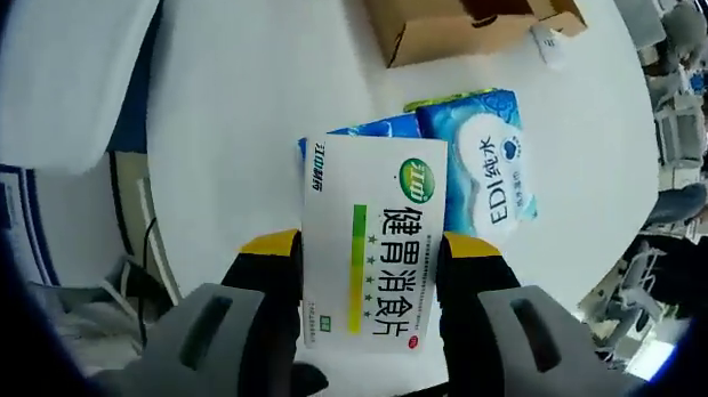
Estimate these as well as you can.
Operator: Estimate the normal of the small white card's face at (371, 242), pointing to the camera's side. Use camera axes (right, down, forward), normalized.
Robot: (-0.06, 0.14, -0.99)
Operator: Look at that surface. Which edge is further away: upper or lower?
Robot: lower
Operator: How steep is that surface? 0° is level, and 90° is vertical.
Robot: 6 degrees
